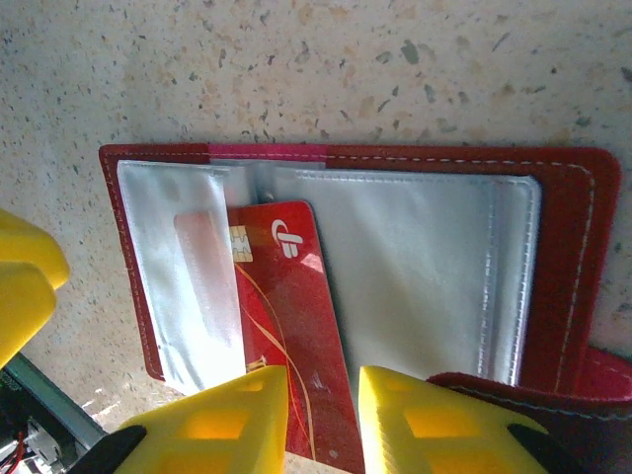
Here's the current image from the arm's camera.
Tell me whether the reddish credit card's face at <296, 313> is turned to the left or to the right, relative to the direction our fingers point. Left
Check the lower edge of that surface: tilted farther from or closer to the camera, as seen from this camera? Farther
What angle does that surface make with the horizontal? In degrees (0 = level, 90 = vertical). 3°
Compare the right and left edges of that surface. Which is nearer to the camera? Right
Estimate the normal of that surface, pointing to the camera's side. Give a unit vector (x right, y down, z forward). x=-0.49, y=0.30, z=-0.82
